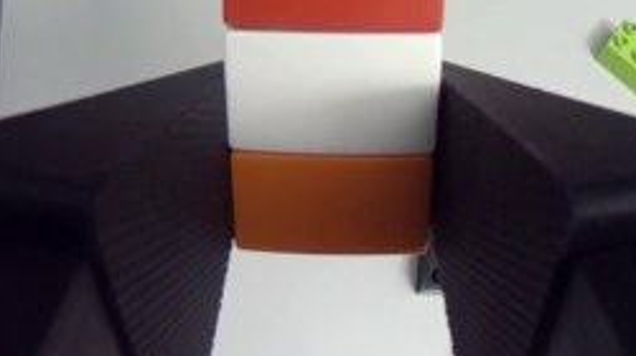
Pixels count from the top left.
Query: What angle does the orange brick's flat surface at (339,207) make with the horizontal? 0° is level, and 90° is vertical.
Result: 51 degrees
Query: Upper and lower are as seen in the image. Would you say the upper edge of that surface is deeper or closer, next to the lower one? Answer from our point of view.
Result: closer
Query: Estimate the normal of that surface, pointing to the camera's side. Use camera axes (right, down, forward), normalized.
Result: (-0.03, 0.52, -0.85)
